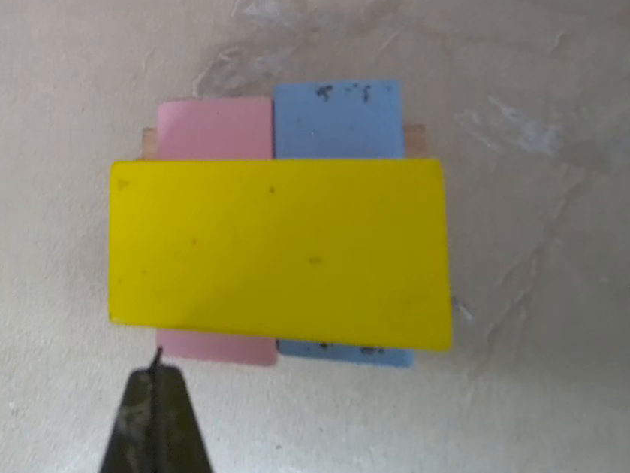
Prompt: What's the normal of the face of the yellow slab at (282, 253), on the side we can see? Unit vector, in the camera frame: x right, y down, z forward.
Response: [0.05, 0.08, -1.00]

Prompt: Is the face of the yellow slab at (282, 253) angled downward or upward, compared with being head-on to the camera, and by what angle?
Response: 6° down.

